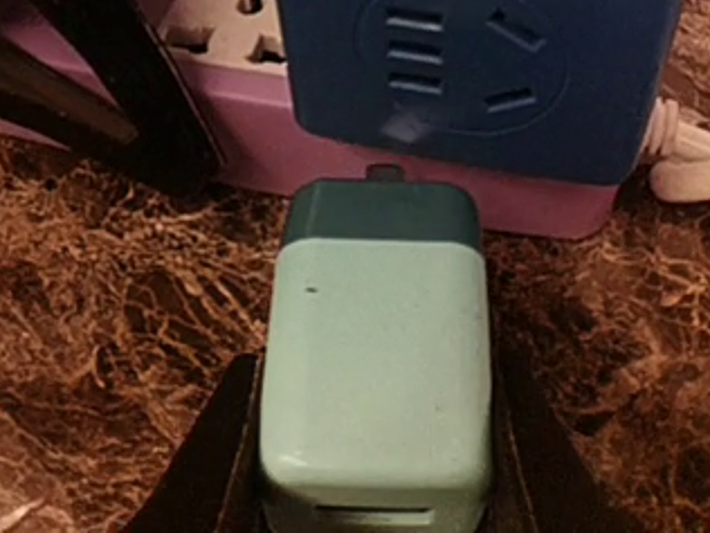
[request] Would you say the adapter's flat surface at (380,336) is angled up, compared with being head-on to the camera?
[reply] Yes
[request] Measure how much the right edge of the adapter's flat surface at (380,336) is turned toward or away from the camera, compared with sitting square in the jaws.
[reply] 1 deg away
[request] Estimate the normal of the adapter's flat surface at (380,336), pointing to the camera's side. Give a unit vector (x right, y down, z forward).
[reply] [-0.01, -0.60, -0.80]
